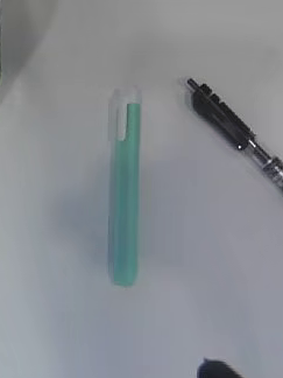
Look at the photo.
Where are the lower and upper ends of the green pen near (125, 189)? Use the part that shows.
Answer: (122, 286) and (127, 88)
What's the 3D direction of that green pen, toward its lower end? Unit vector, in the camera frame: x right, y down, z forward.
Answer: [-0.01, 0.95, -0.31]
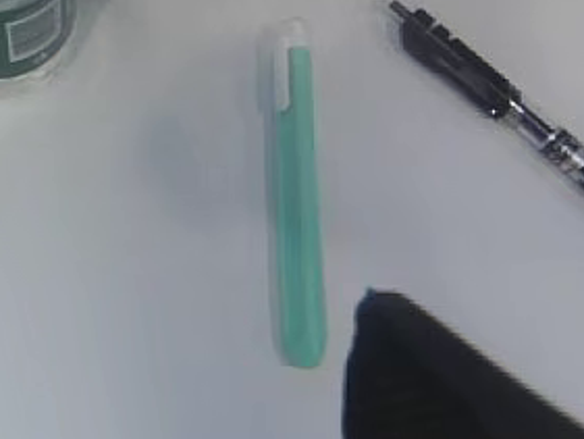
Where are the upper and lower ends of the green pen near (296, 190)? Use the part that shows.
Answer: (289, 20) and (304, 367)
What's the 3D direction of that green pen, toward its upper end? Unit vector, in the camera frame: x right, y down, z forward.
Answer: [-0.02, -0.97, 0.23]
